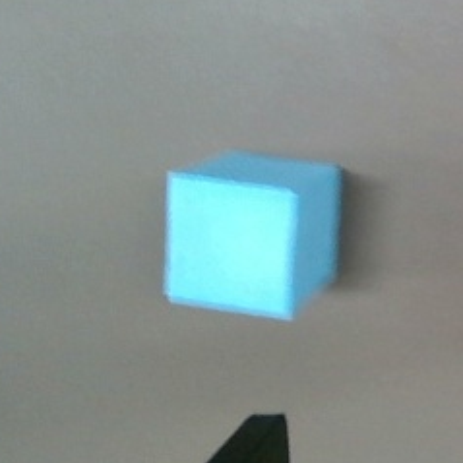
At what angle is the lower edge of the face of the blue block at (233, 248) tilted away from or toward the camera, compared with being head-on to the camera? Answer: away from the camera by 18°
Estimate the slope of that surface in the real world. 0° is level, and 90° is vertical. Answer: 2°
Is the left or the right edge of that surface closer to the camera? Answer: the right edge
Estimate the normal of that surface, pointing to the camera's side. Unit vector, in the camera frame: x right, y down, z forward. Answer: (-0.46, 0.25, -0.85)
